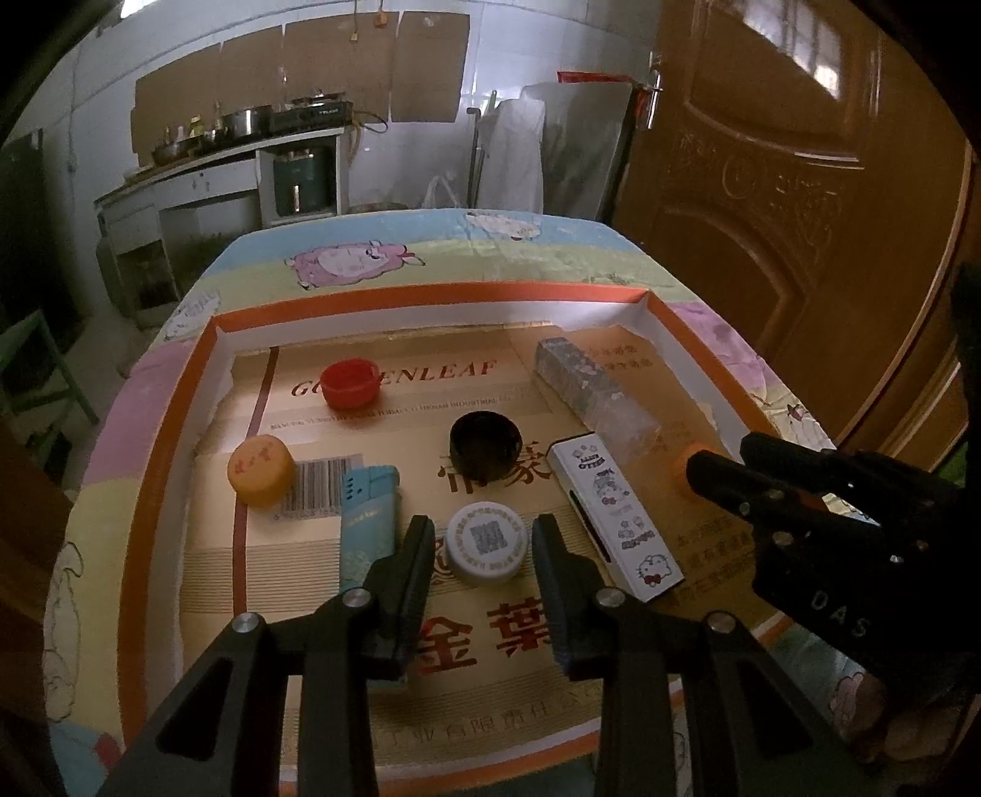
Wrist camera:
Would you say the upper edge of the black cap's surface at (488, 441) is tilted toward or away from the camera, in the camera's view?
away
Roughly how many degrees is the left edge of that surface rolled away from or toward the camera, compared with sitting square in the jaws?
6° toward
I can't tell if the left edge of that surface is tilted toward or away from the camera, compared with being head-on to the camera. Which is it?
toward
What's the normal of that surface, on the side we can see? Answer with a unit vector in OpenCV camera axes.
[0.13, -0.62, -0.78]
